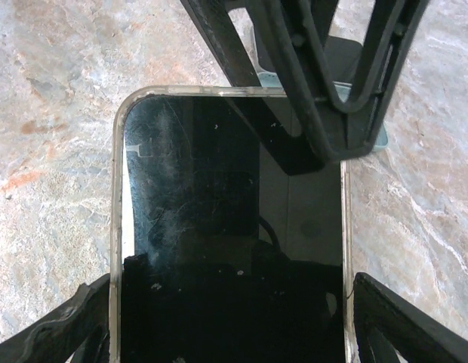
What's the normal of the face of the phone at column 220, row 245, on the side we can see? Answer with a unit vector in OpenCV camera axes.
x=0.10, y=-0.07, z=-0.99

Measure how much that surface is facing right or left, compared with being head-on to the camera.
Right by 3°

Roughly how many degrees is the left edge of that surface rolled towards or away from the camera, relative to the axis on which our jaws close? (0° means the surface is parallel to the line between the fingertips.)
Towards by 6°

